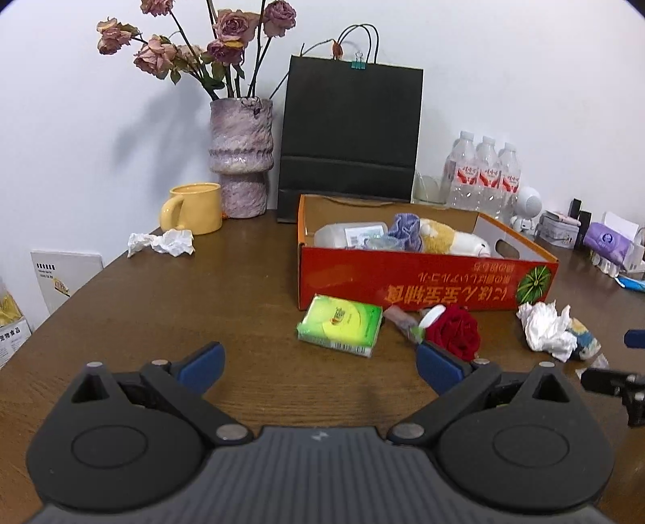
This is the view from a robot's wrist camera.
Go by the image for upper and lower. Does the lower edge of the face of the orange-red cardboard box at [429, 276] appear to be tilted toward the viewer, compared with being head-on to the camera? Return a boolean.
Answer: False
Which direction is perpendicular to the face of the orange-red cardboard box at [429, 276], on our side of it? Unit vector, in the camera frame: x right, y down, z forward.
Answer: (0.05, 0.45, -0.89)
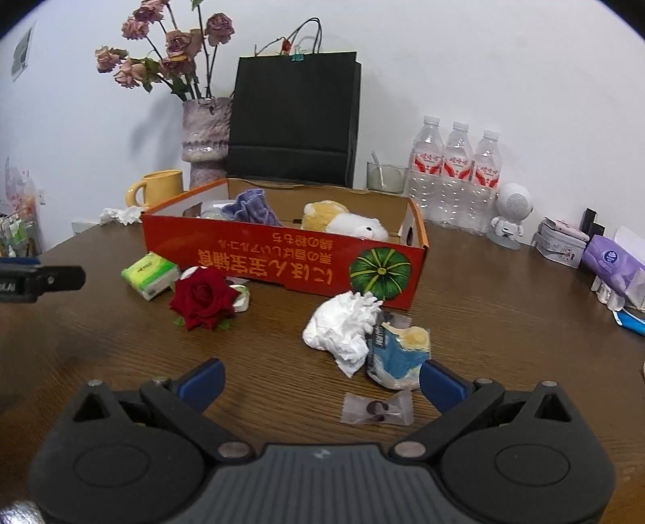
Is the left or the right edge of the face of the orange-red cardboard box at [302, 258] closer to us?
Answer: The right edge
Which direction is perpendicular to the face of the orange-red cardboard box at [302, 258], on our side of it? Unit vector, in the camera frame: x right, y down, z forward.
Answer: (-0.22, 0.45, -0.87)
